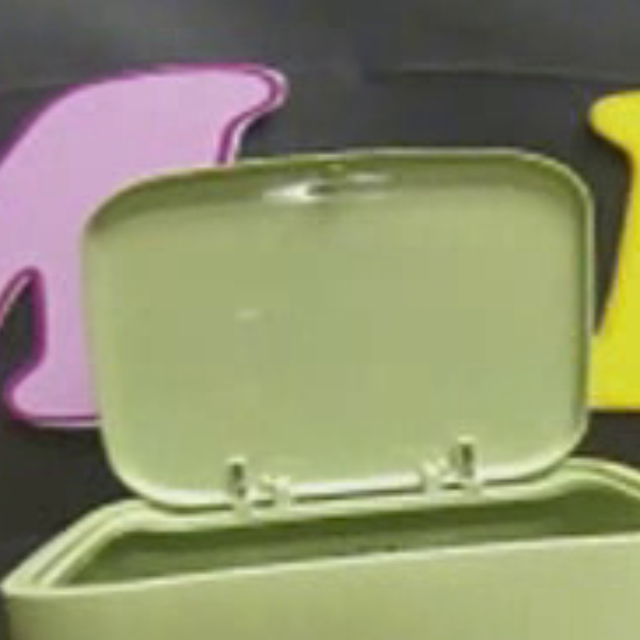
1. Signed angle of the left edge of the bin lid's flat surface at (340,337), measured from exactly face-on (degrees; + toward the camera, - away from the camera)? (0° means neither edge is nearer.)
5
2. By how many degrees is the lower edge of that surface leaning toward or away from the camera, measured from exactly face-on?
6° away from the camera
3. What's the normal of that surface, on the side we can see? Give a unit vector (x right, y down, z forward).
(0.06, 0.09, -0.99)
